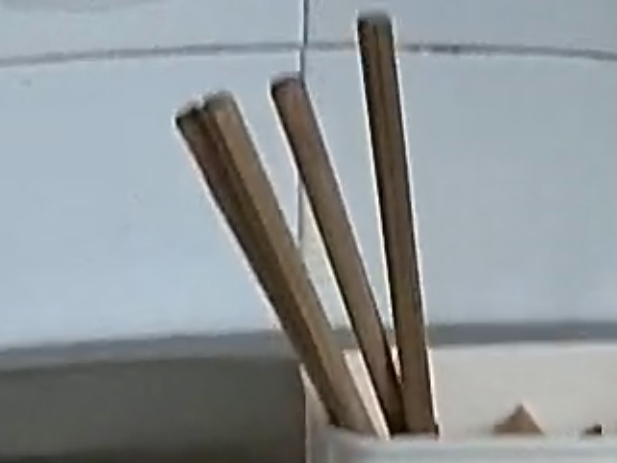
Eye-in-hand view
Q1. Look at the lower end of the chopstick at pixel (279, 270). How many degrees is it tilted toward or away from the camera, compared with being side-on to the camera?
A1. 32 deg away

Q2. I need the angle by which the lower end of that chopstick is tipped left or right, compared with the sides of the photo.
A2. 25 deg right

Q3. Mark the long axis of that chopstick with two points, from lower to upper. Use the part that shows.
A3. (358, 440) and (200, 101)

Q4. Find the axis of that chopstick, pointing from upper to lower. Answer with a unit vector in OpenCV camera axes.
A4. [0.35, 0.79, 0.50]

